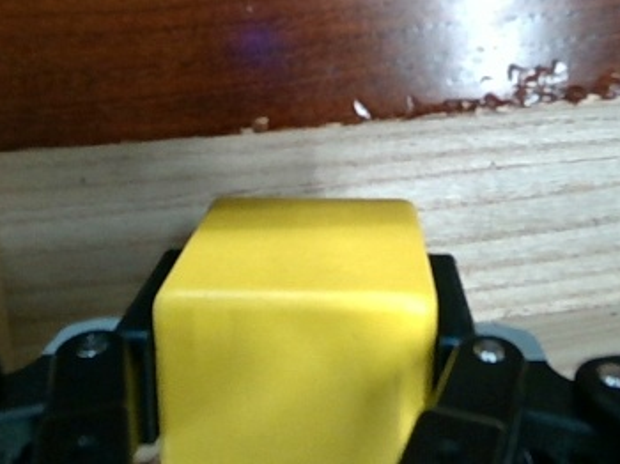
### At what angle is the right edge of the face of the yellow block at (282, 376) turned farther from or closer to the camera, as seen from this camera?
6° closer.

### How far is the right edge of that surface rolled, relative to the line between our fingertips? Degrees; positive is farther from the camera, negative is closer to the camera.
0

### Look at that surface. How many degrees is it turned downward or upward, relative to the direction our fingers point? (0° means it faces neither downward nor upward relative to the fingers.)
0°.

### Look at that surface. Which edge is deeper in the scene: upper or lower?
Lower.

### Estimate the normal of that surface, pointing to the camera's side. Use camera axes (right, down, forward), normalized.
x=-0.06, y=0.38, z=-0.92

